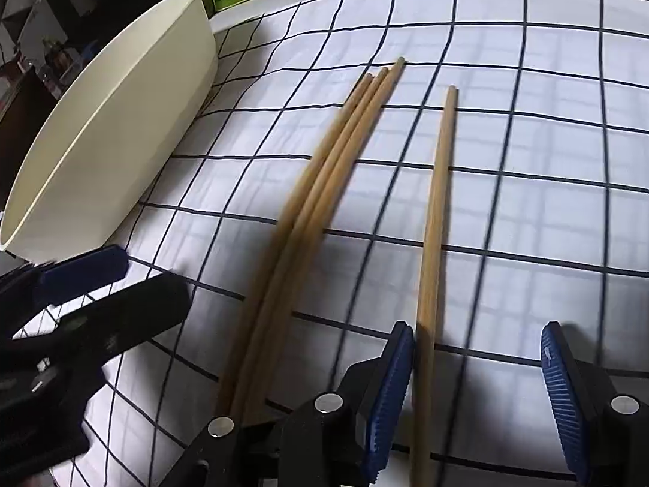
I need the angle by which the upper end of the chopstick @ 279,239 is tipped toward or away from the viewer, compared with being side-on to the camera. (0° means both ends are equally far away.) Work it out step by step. Ends: upper 370,74; lower 219,416
Axis, lower to upper (right, down, forward): (0.38, -0.88, 0.29)
Result: 19° away from the viewer.
